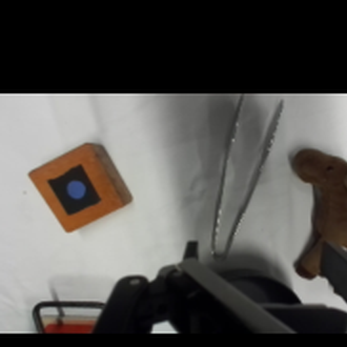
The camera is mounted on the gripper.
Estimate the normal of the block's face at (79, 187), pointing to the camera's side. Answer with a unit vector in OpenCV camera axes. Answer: x=-0.11, y=0.06, z=-0.99
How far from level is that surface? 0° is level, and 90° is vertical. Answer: 2 deg.
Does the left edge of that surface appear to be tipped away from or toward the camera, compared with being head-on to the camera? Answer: Away from the camera.
